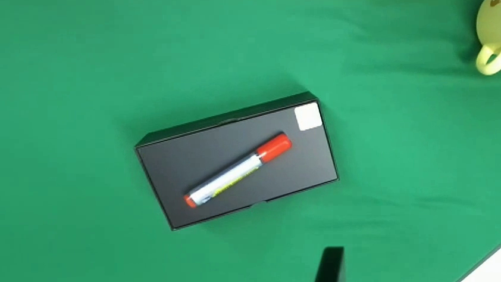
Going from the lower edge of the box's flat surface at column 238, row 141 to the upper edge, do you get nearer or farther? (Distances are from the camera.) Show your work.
Normal (right, down, forward): [-0.02, 0.15, -0.99]
Result: nearer
